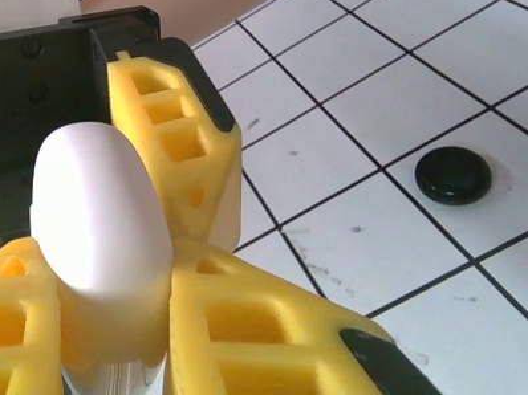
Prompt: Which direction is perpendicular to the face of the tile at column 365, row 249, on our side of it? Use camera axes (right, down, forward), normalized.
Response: [-0.30, -0.55, -0.78]

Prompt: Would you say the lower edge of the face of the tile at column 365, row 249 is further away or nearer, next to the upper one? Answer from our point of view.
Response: nearer

